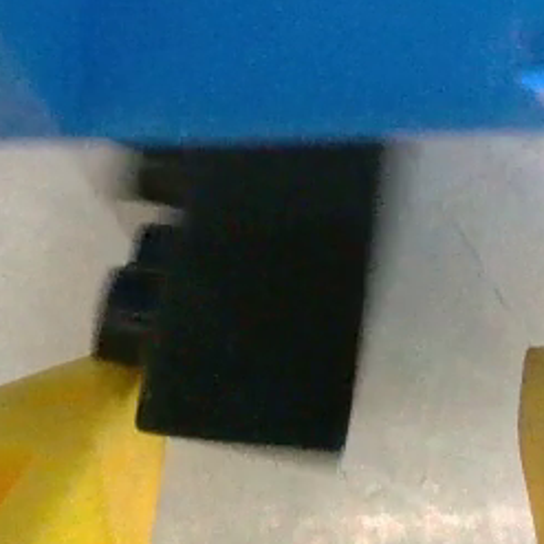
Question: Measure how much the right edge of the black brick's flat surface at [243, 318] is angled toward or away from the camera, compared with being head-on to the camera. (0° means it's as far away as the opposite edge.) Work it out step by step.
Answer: Normal (right, down, forward): [-0.05, 0.04, -1.00]
Result: 5 deg toward

